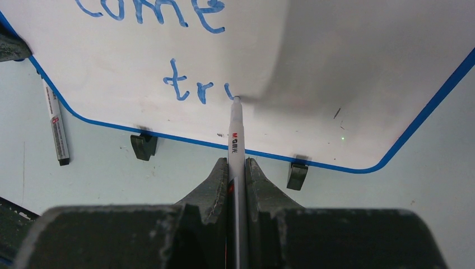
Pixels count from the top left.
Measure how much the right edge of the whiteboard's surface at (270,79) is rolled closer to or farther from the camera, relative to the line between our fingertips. Closer by 13 degrees.
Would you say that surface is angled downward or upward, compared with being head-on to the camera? Down.
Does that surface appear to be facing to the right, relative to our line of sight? No.
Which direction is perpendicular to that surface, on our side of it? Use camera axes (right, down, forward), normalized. x=-0.22, y=0.74, z=-0.63
